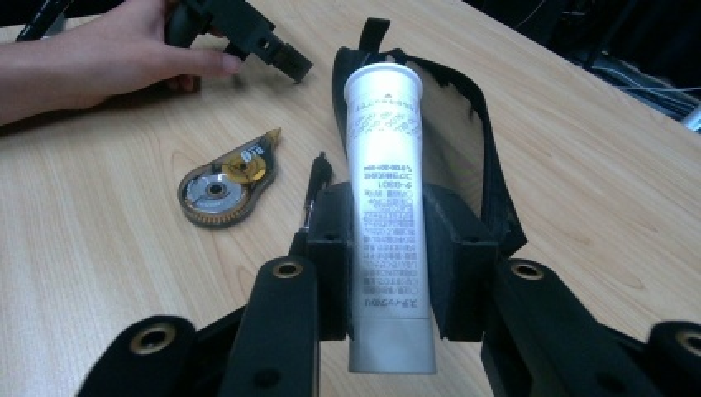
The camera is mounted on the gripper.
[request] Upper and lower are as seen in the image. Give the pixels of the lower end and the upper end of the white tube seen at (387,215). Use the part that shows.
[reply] (390,373) and (383,63)
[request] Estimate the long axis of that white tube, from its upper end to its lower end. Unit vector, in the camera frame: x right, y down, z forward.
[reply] x=-0.02, y=0.94, z=-0.35
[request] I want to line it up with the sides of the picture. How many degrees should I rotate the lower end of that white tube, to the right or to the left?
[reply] Turn it 1° to the left.
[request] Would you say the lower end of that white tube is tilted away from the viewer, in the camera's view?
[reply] Nope.
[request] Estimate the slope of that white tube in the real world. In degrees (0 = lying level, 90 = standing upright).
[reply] 20°.
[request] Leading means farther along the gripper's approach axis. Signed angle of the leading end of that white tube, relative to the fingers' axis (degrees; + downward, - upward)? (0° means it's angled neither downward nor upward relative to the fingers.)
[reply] -52
